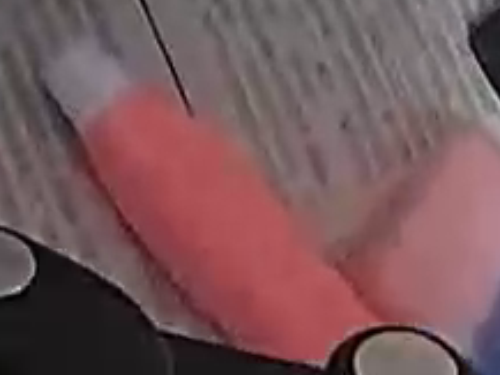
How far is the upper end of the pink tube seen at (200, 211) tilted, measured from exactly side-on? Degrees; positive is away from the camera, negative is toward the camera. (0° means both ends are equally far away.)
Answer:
2
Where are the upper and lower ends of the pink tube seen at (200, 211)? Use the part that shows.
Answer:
(62, 57) and (336, 364)
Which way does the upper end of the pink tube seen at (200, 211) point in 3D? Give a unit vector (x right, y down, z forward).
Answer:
x=-0.68, y=-0.73, z=0.01
